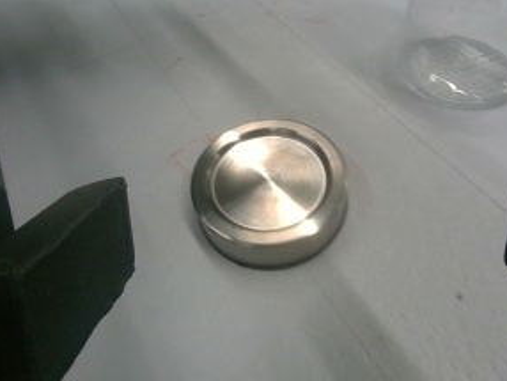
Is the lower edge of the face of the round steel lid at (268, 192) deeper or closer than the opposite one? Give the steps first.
Normal (right, down, forward): (-0.13, -0.53, -0.84)
Result: closer
